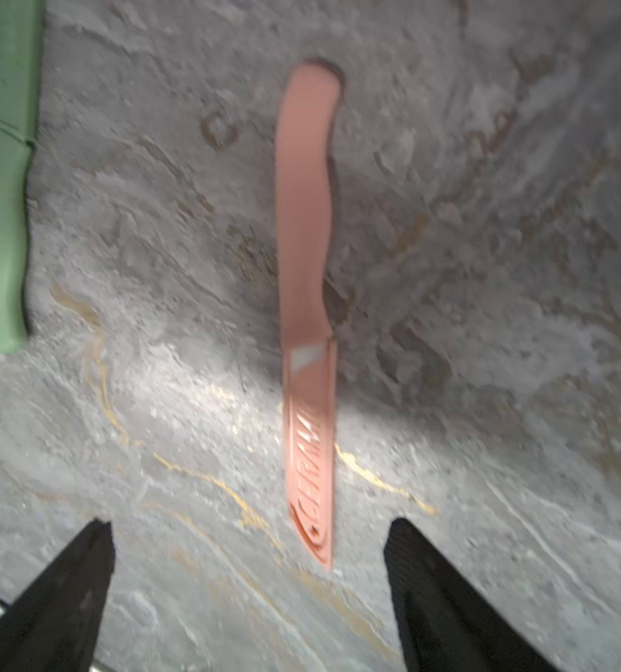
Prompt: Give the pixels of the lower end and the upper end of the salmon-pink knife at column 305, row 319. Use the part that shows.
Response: column 310, row 567 and column 300, row 63

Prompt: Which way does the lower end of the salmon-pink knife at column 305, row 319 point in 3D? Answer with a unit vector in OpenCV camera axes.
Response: [0.02, 0.99, 0.16]

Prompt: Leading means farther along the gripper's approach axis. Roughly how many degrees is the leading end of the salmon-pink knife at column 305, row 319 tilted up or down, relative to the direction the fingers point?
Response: up by 72°

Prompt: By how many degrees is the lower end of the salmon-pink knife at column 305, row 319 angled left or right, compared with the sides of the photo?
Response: right by 1°

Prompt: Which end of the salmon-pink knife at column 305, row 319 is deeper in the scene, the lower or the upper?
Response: lower

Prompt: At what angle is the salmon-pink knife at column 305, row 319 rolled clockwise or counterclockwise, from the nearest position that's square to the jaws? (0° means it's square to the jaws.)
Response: counterclockwise by 3°

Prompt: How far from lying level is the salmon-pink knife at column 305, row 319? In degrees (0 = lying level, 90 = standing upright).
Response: 2°

